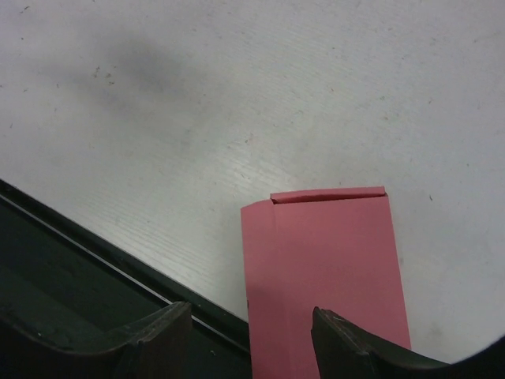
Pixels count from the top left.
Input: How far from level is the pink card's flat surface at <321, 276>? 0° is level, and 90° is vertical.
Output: 3 degrees
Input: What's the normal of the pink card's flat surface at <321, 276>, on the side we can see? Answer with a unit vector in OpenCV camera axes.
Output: (-0.03, -0.23, -0.97)
